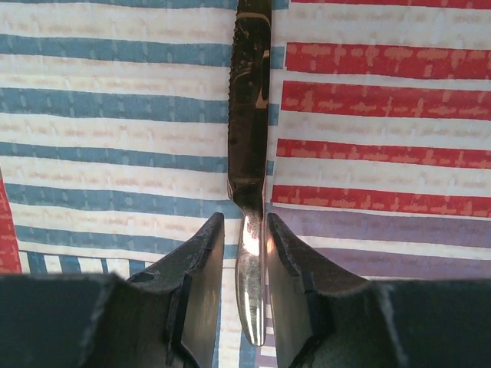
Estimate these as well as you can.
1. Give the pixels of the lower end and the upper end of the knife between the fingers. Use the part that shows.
(x=252, y=345) and (x=247, y=0)
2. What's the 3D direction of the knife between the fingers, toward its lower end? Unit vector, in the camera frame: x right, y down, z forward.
x=0.02, y=0.95, z=0.32
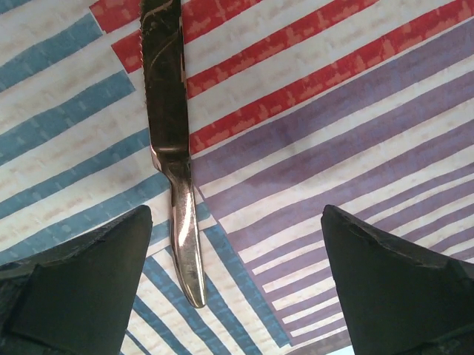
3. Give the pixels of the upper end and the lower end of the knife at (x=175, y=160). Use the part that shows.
(x=152, y=0) and (x=196, y=308)
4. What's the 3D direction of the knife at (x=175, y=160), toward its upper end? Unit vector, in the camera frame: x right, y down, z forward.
x=-0.04, y=-0.91, z=-0.42
